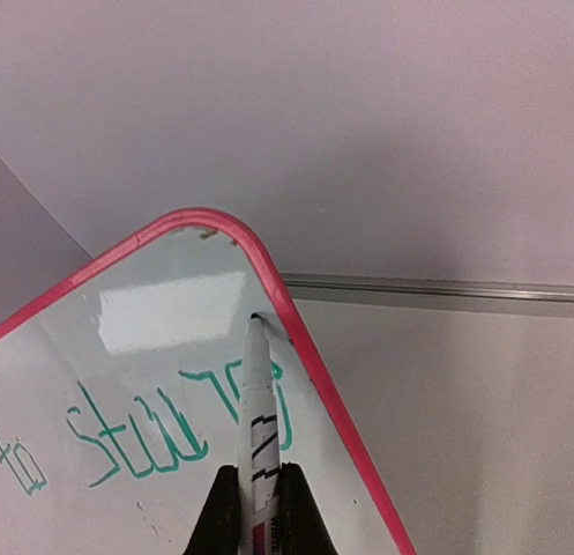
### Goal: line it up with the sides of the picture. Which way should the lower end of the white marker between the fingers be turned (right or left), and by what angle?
Turn it left by 1°

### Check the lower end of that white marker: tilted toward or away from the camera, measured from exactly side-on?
Toward the camera

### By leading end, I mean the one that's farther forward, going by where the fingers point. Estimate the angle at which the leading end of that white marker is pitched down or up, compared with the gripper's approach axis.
Up by 5°

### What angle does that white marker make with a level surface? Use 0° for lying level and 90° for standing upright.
10°

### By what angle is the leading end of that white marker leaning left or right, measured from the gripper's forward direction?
Left by 1°

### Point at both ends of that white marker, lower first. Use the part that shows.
(261, 554) and (256, 315)

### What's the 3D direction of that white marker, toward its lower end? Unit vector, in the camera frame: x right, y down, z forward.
x=0.07, y=0.52, z=-0.85

